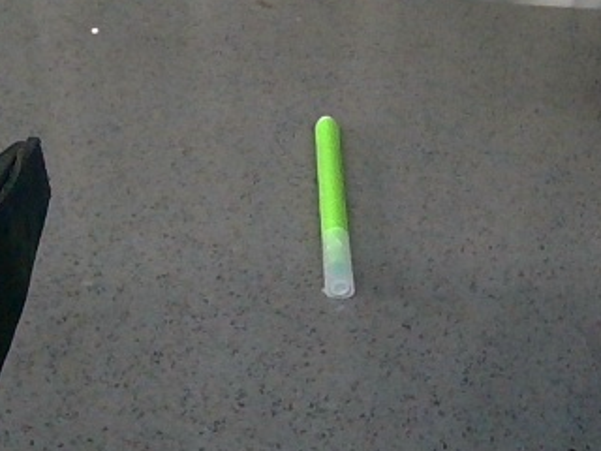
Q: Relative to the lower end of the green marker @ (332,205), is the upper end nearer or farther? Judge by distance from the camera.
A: Farther.
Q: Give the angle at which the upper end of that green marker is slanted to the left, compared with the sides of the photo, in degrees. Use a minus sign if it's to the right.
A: 5
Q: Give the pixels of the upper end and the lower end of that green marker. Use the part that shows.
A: (325,117) and (340,298)
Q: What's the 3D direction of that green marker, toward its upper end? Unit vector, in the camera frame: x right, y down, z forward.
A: (-0.02, -0.76, 0.66)
